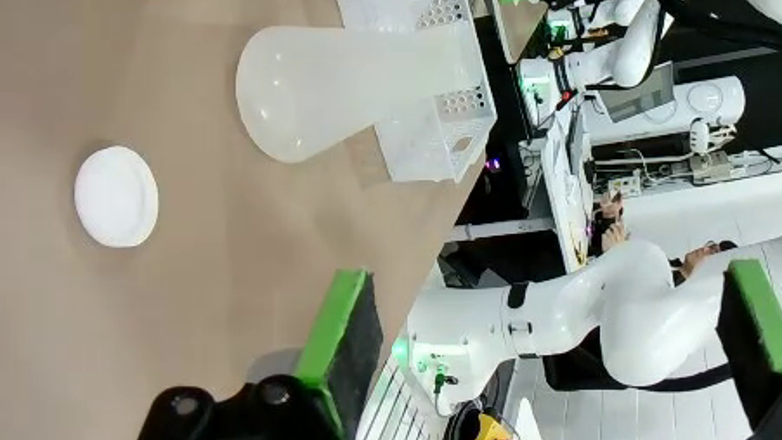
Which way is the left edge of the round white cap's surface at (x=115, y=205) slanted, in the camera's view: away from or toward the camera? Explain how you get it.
Normal (right, down, forward): x=0.86, y=-0.09, z=-0.50
Result: toward the camera
